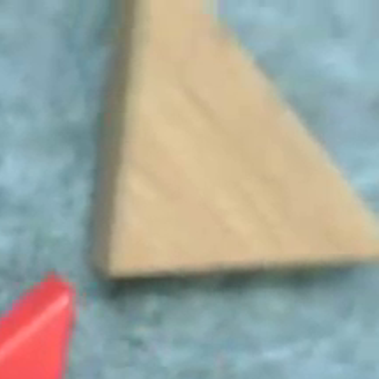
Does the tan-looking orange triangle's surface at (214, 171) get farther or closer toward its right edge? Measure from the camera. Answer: farther
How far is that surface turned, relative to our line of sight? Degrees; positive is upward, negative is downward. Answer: -9
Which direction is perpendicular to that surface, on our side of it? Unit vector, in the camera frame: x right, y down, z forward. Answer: (0.36, 0.16, -0.92)
